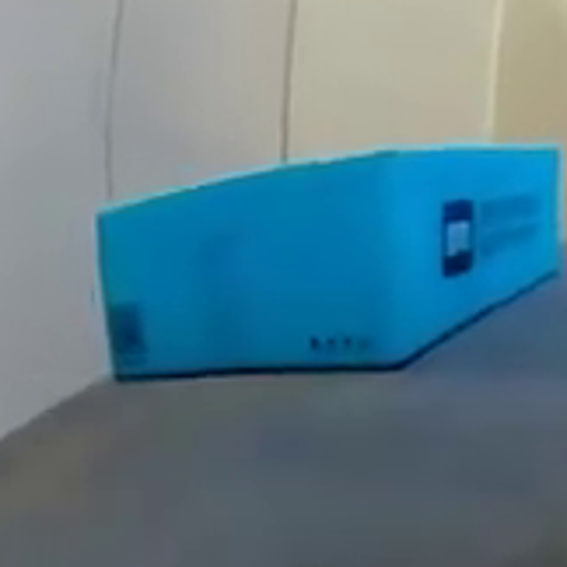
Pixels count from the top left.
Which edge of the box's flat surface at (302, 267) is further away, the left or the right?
left

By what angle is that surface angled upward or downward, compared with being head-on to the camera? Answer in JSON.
{"direction": "down", "degrees": 14}

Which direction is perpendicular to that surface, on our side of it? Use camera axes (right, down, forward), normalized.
[-0.59, 0.21, -0.78]

